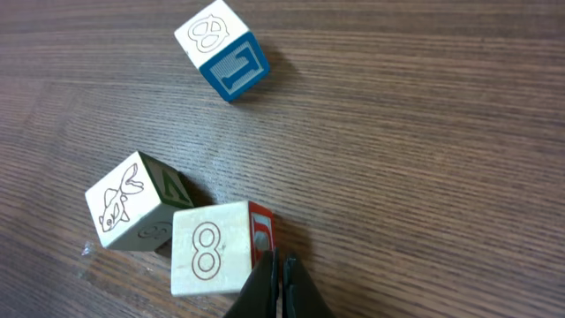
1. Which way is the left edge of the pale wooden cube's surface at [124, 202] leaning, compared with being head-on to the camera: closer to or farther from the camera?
farther from the camera
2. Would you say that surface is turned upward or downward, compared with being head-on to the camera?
upward
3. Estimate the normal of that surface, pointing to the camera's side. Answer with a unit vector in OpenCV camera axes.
(-0.27, -0.32, -0.91)
